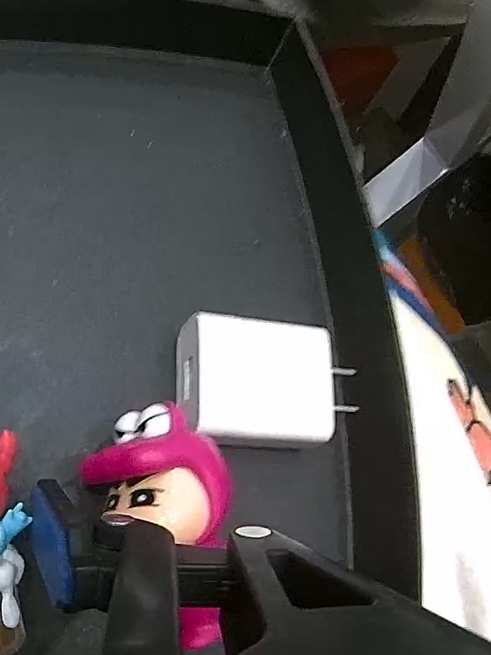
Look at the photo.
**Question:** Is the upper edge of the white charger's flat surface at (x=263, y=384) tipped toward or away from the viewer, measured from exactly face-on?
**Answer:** Away

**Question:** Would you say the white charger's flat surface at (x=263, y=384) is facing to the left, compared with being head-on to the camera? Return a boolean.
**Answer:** False

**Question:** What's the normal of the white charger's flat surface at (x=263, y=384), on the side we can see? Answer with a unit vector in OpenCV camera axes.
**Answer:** [0.43, -0.34, -0.83]

